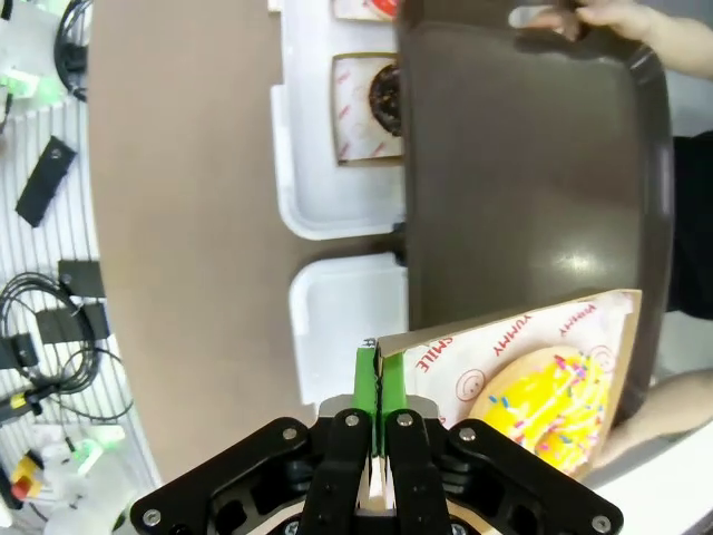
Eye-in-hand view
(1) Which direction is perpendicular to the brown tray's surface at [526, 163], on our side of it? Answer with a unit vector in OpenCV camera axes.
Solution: [0.20, 0.15, -0.97]
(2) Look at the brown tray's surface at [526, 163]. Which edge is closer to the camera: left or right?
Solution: left
